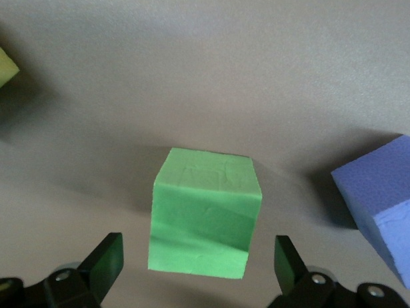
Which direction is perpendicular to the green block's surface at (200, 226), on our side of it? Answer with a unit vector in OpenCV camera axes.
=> (-0.07, 0.33, -0.94)
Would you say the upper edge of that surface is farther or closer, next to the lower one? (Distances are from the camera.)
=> Closer.
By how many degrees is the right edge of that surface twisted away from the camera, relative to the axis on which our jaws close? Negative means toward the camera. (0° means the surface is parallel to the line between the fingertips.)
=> -2
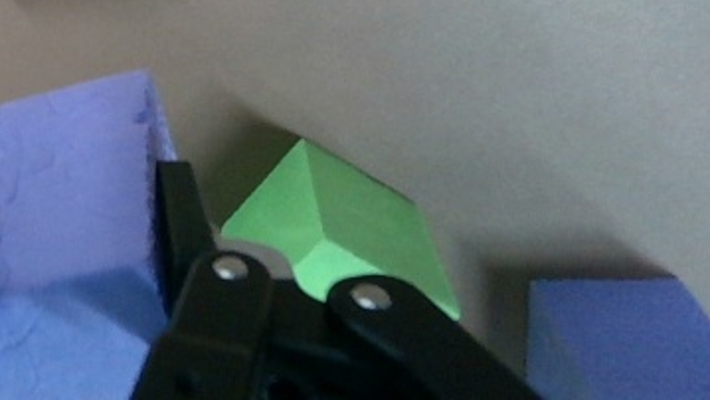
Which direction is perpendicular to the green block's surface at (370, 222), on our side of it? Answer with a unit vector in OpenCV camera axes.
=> (0.63, -0.65, -0.42)
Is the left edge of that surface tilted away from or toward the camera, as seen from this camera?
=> Toward.
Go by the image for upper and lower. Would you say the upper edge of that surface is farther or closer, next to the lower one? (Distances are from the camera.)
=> Farther.
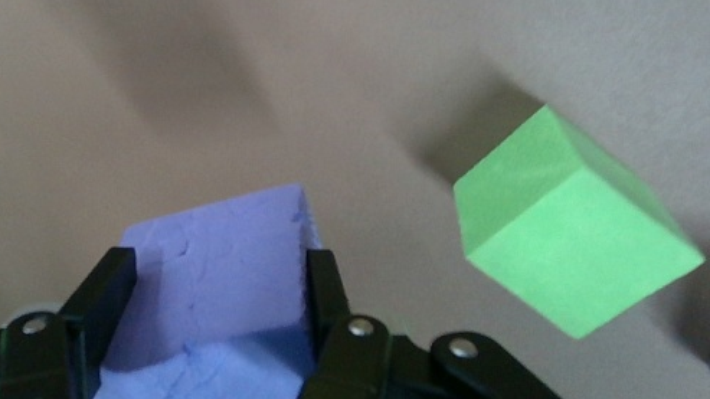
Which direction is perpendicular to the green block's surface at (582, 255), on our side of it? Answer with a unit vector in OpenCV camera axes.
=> (-0.08, 0.51, -0.86)
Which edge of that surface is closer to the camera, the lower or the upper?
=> Upper.
